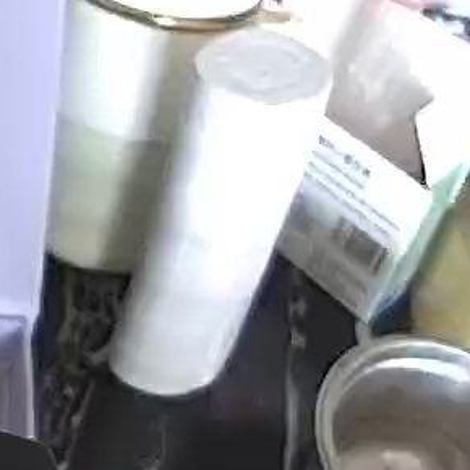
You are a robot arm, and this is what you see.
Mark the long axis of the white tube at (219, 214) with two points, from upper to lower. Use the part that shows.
(276, 30) and (151, 394)
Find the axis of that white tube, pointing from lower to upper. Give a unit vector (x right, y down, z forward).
x=0.28, y=-0.76, z=-0.59
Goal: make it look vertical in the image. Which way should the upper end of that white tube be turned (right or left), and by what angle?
Turn it left by 19 degrees.
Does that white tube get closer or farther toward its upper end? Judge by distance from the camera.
Closer.
